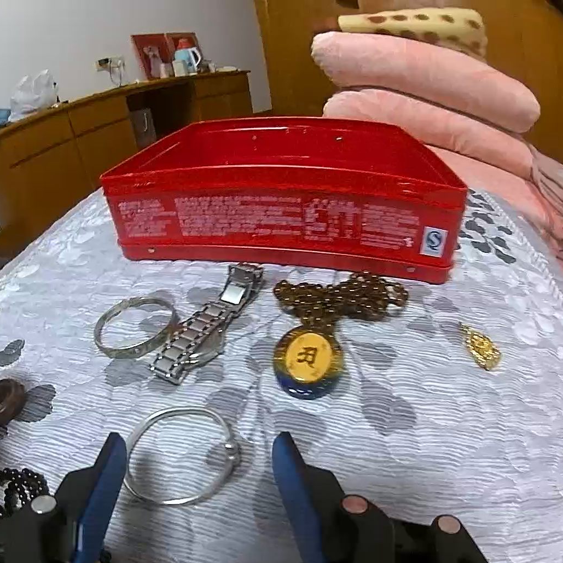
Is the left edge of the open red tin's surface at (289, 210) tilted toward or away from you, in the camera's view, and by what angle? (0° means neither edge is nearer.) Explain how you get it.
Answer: Normal (right, down, forward): (-0.13, 0.57, -0.81)
Result: 6 deg away
